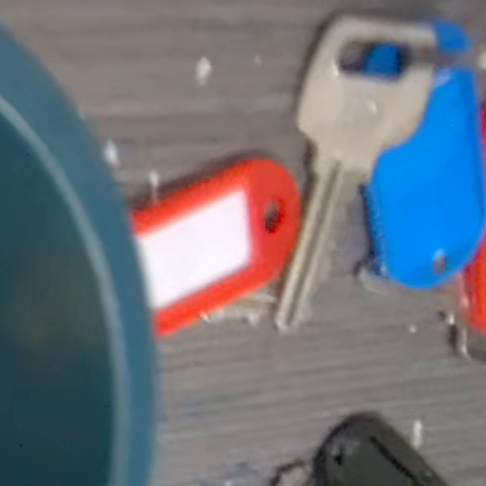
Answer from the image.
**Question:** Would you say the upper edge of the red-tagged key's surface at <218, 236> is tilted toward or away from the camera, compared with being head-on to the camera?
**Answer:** toward

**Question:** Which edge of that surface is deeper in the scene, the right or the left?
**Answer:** right

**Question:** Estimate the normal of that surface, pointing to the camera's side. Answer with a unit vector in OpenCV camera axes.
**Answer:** [0.78, 0.16, -0.61]

